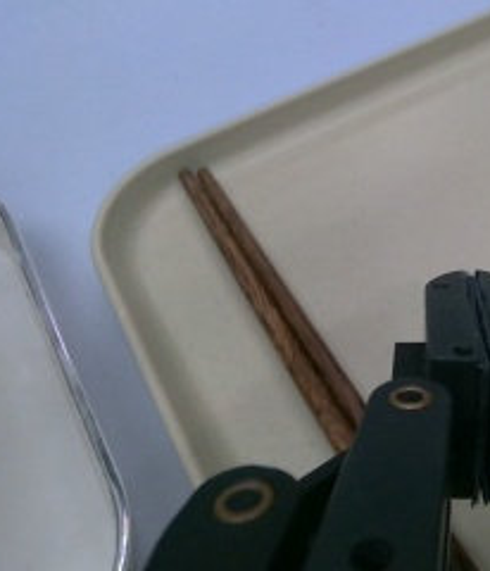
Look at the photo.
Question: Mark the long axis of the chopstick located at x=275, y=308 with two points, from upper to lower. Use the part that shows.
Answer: x=188, y=167 and x=358, y=440

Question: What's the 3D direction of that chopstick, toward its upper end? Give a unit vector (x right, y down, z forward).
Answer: (-0.38, -0.67, 0.64)

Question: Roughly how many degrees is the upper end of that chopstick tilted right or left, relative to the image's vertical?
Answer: Left by 32 deg.

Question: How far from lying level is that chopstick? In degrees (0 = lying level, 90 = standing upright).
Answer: 1 deg.

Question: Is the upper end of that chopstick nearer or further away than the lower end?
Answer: Further away.

